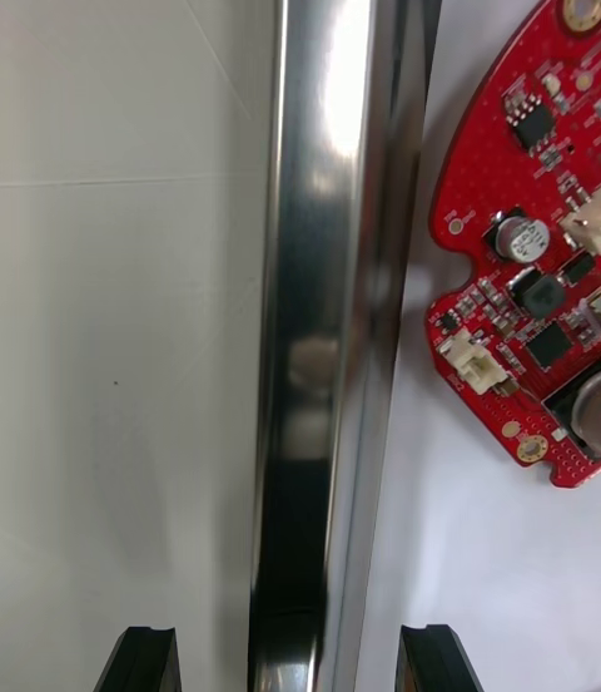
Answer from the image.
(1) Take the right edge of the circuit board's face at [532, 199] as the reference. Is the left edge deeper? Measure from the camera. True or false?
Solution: False.
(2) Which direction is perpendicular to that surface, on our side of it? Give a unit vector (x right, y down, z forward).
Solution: [0.10, 0.32, -0.94]
